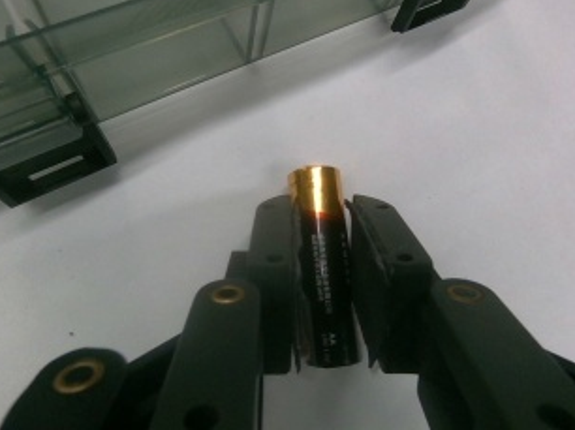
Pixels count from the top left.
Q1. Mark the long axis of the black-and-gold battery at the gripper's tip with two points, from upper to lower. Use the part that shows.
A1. <315, 165> and <331, 367>

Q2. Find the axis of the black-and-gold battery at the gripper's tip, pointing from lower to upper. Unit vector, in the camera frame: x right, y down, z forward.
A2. x=-0.07, y=-0.99, z=0.14

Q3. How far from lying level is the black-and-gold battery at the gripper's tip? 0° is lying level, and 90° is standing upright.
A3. 2°

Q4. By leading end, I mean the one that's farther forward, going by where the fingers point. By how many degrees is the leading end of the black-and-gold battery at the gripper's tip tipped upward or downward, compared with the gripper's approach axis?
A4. 63° upward

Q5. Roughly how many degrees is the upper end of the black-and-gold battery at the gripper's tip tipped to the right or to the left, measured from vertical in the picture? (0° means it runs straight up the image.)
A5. 5° to the left

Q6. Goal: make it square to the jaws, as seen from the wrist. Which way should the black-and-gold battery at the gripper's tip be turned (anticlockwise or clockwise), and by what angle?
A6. turn it 4° clockwise

